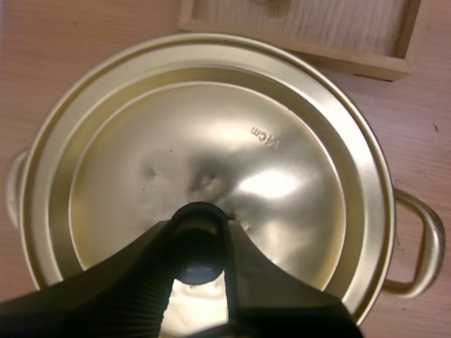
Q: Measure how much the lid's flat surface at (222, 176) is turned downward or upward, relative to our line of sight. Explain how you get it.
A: Normal (right, down, forward): (-0.03, 0.12, -0.99)
Result: down by 9 degrees
